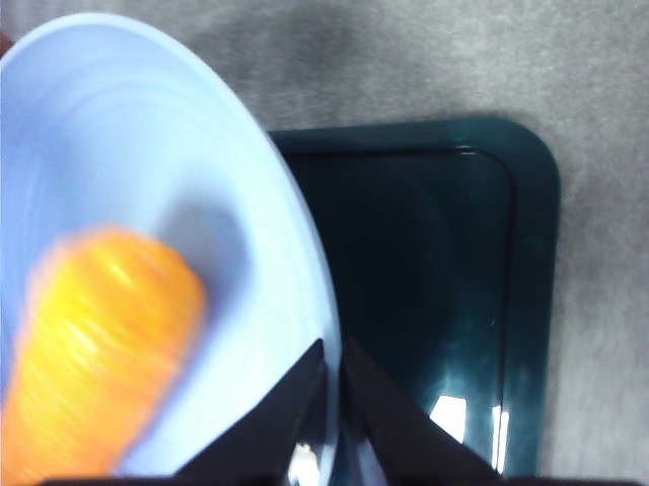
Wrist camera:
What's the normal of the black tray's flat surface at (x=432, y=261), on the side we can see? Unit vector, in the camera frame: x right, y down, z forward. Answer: [-0.48, -0.03, -0.88]
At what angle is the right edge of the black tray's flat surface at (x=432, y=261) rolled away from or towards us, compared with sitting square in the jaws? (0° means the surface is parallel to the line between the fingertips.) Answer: 28 degrees towards us.
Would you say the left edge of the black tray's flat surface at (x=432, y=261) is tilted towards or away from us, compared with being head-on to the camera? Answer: Away from us.
